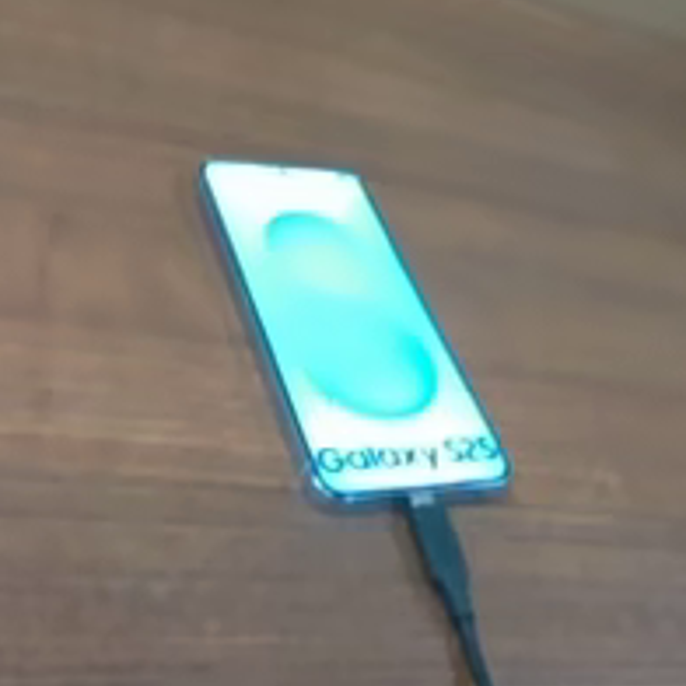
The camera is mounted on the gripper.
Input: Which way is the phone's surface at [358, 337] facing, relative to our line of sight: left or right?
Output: Right.
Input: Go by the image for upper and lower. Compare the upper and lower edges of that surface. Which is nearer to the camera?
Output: The lower edge.
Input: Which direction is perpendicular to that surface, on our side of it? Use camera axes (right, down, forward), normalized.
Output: (0.37, -0.67, -0.65)
